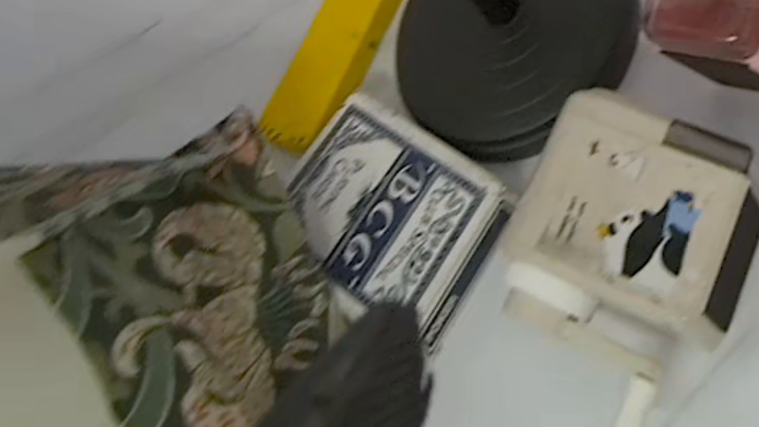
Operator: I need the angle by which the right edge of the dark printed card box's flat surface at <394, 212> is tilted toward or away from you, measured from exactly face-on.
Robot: toward by 31 degrees
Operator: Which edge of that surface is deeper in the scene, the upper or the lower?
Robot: upper
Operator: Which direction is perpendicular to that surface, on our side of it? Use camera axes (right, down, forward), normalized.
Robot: x=-0.51, y=-0.27, z=-0.82
